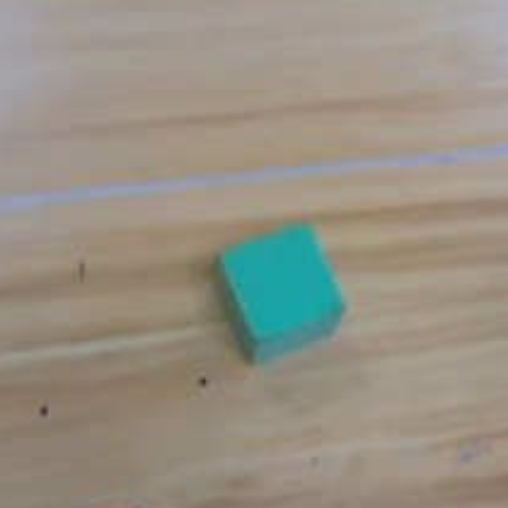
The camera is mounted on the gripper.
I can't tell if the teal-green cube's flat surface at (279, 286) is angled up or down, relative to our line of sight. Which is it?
Up.
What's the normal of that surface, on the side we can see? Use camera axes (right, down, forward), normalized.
(0.06, -0.36, -0.93)
